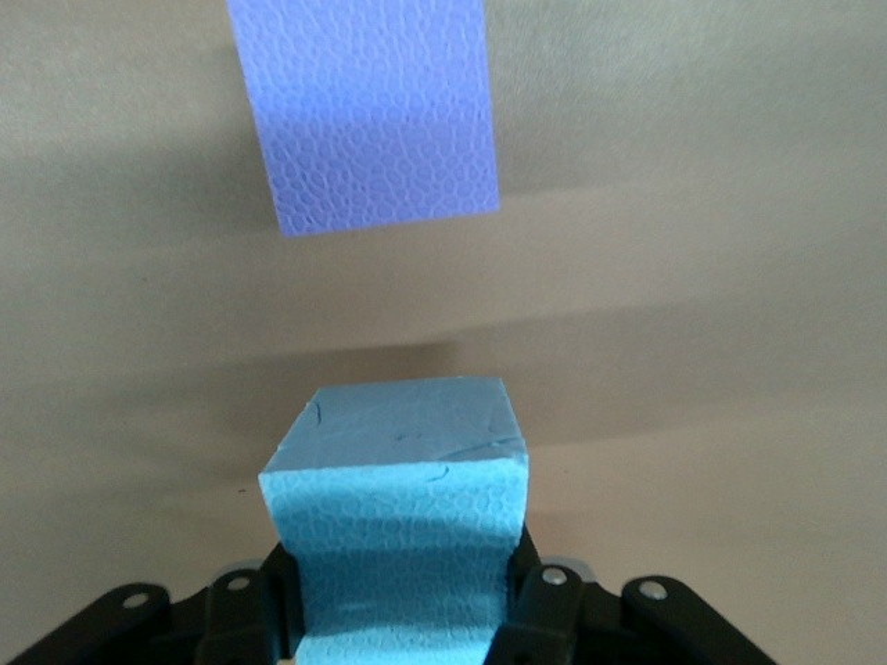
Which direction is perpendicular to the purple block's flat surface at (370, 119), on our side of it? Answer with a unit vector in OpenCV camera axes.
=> [0.01, 0.43, -0.90]
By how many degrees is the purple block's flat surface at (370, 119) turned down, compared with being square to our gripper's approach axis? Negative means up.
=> 19
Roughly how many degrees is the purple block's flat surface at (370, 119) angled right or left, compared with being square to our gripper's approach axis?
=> 0°
